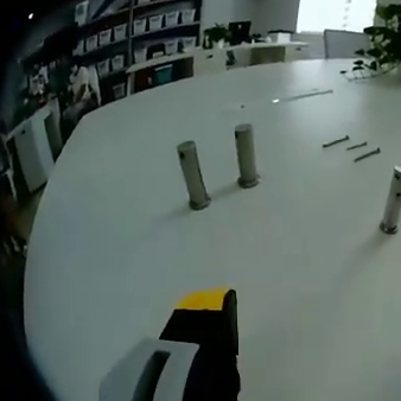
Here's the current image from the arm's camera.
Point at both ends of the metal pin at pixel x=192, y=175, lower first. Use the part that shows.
x=201, y=209 and x=185, y=141
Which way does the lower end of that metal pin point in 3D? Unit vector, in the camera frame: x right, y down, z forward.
x=0.24, y=0.78, z=0.57
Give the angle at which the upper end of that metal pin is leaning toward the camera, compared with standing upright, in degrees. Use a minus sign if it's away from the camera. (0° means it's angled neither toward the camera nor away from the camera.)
1
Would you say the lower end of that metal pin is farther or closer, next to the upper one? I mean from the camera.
farther
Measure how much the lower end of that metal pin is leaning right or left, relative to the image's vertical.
14 degrees right
